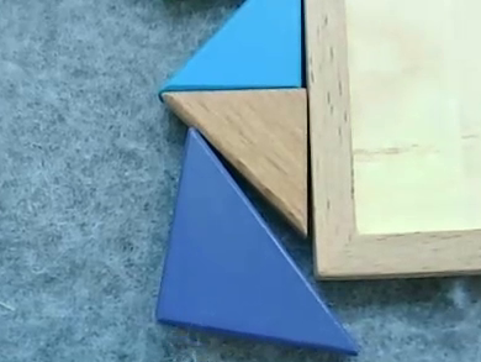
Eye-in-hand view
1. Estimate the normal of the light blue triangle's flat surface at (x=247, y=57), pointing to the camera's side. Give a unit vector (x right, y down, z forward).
(-0.06, -0.29, -0.95)
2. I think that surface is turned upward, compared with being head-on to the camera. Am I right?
yes
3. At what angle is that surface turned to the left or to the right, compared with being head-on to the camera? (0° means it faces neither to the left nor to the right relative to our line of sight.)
3° left
